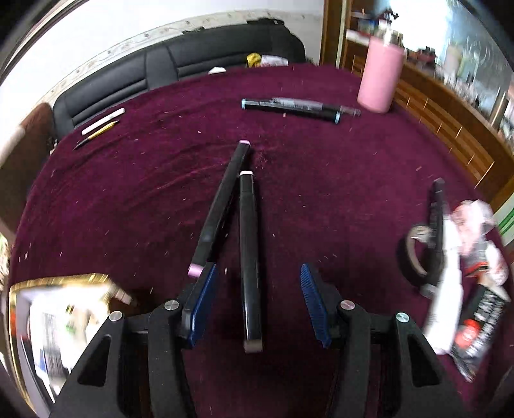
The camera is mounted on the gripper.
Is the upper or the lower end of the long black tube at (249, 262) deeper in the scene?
the upper end
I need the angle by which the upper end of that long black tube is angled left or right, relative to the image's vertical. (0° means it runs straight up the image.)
3 deg left
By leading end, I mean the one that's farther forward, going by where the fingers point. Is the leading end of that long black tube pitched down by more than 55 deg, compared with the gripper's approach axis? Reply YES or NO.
NO
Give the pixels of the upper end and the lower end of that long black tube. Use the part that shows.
(245, 171) and (254, 352)
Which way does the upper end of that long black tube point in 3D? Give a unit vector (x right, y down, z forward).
(-0.06, -0.83, 0.55)
